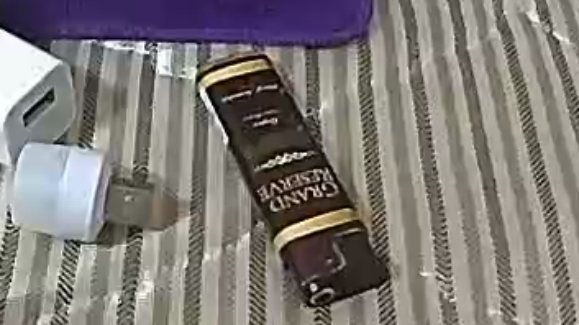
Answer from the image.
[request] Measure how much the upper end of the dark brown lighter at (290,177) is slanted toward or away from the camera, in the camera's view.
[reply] 34° away
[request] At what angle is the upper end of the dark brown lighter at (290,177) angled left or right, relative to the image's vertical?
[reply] 24° left
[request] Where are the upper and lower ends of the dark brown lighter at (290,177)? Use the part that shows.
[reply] (234,52) and (345,303)
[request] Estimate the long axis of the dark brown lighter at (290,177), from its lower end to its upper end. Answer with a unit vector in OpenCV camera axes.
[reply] (-0.34, -0.75, 0.56)
